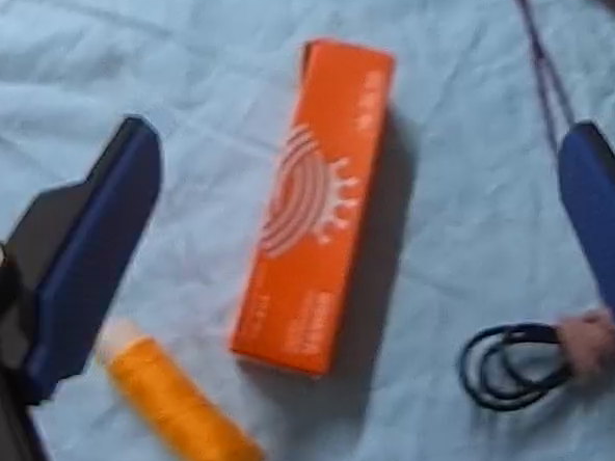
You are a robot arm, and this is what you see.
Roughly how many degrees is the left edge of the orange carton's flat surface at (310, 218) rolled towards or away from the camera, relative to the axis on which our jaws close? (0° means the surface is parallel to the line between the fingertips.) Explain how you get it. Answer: Normal (right, down, forward): [0.01, -0.24, -0.97]
Line between the fingertips: [1.00, 0.02, -0.06]
Result: 4° towards the camera
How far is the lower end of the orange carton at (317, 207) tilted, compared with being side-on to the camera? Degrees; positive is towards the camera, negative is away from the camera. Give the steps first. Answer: Ends: lower (277, 367); upper (357, 45)
Axis, upper to lower (right, down, forward): [-0.24, 0.94, -0.24]
Result: 17
